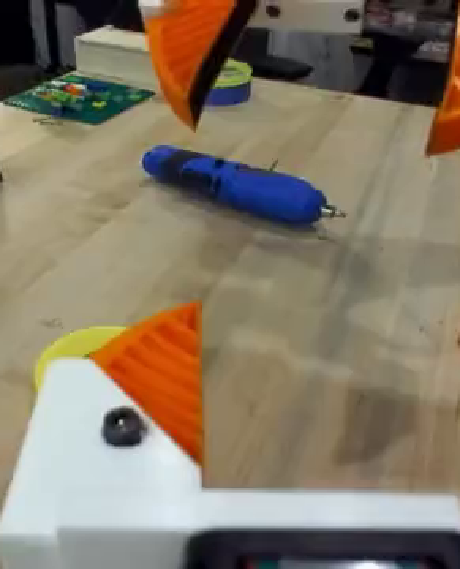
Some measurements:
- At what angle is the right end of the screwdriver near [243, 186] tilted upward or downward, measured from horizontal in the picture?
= 17° down
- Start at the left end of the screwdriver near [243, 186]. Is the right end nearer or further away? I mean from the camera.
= Nearer
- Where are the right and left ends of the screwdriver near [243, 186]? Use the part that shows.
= [343, 216] and [143, 156]
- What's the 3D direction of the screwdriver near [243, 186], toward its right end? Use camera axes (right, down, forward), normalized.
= [0.86, 0.34, -0.39]
